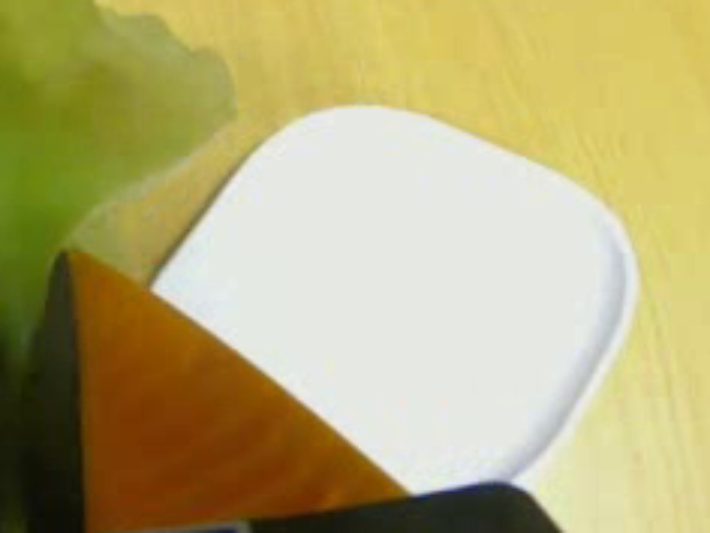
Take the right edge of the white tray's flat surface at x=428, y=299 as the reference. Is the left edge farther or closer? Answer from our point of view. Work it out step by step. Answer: Normal (right, down, forward): [0.11, -0.26, -0.96]
Result: Closer.
